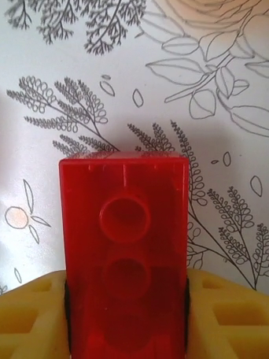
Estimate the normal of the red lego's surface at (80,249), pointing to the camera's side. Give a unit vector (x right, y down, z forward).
x=0.02, y=0.18, z=-0.98

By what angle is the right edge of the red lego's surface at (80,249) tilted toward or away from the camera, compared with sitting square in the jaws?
toward by 1°

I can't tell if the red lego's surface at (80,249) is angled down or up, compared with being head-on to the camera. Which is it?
down

